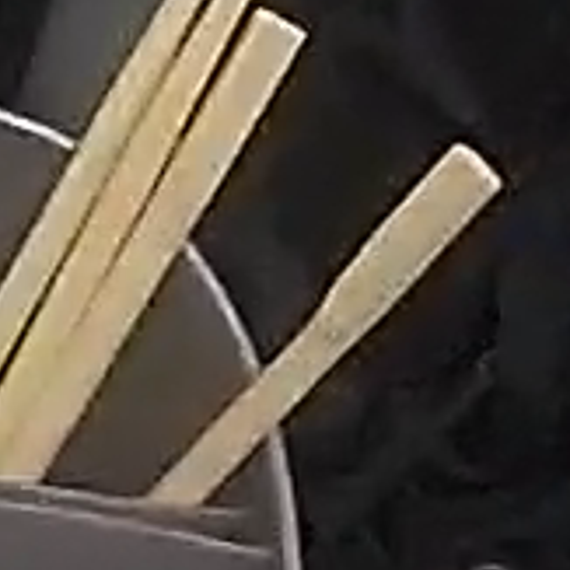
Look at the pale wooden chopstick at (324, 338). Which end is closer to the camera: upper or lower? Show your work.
Ends: lower (162, 517); upper (483, 159)
Axis, upper to lower (right, down, forward): [-0.64, 0.73, 0.26]
Result: Upper
